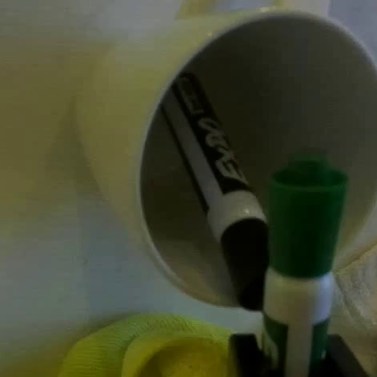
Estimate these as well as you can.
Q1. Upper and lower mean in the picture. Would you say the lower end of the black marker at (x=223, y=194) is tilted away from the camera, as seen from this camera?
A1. no

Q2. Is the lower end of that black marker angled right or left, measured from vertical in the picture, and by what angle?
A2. right by 22°

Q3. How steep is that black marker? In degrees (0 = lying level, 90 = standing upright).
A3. 59°

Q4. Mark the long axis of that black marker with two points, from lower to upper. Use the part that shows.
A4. (x=268, y=306) and (x=176, y=76)

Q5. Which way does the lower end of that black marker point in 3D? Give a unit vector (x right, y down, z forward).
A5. [0.26, 0.72, -0.65]

